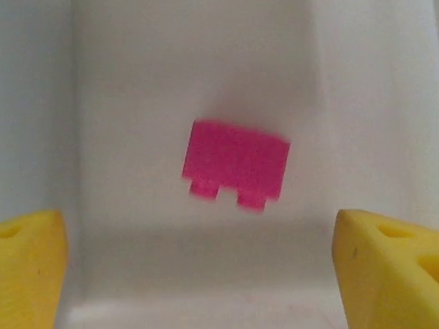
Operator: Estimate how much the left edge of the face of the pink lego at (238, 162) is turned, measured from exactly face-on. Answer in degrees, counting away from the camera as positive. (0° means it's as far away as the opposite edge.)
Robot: 1
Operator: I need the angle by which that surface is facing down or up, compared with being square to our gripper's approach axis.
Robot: Up by 32°
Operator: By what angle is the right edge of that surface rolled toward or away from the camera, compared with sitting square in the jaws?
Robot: Toward the camera by 6°
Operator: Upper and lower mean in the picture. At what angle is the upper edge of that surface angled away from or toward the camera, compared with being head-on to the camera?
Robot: Toward the camera by 5°
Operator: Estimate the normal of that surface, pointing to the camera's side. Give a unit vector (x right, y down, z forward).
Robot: x=-0.06, y=0.10, z=-0.99
